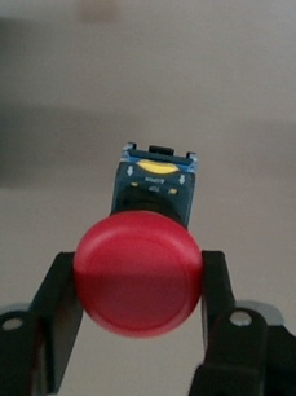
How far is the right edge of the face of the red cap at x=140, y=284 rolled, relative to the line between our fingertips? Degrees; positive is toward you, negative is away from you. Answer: 0
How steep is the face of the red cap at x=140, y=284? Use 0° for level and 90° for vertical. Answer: 5 deg
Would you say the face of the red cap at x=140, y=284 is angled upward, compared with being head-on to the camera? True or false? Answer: false
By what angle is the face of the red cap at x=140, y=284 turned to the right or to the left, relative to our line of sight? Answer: 4 deg left
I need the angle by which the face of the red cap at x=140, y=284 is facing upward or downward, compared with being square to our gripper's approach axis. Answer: 1 deg down
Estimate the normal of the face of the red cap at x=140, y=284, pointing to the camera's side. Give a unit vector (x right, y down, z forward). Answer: x=-0.05, y=0.31, z=-0.95
